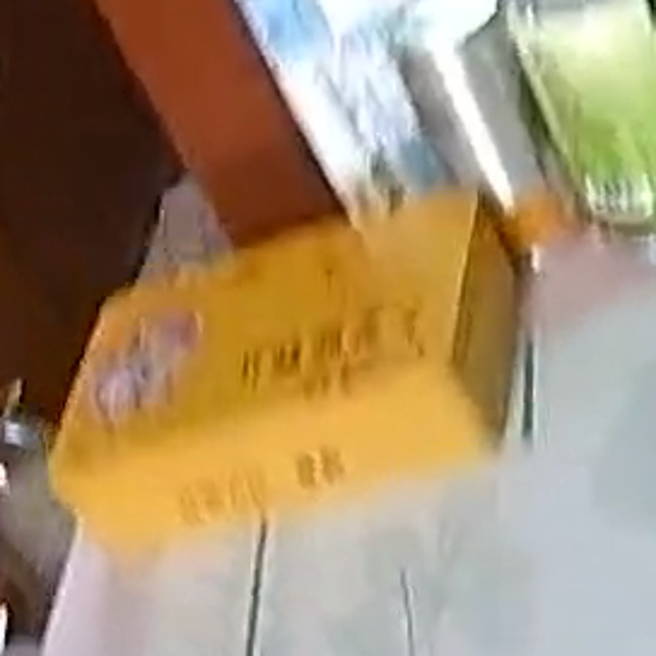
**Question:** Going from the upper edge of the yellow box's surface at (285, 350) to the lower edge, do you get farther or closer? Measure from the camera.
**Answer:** Closer

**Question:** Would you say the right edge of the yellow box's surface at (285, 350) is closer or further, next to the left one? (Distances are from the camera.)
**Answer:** Closer

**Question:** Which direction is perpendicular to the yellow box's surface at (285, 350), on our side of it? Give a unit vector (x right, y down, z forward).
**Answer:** x=-0.45, y=-0.69, z=-0.57

